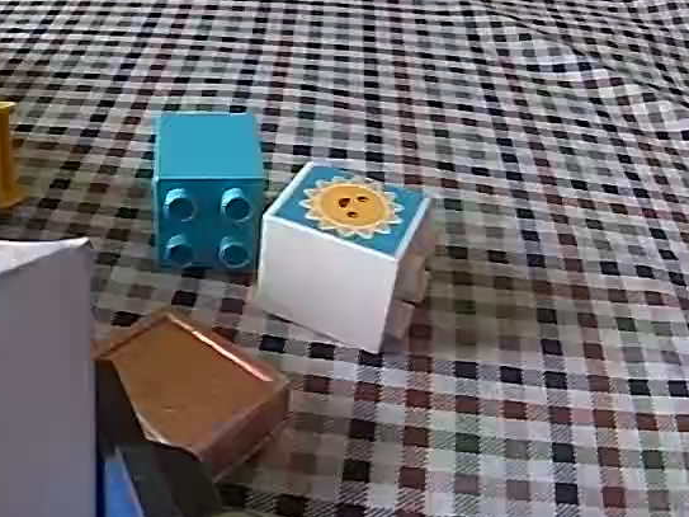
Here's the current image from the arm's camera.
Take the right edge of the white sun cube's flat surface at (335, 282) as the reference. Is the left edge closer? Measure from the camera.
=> No.
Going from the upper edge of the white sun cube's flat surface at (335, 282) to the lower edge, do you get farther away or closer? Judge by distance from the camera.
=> Farther away.
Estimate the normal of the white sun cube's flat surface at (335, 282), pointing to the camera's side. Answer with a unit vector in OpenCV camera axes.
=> x=-0.37, y=0.50, z=-0.78
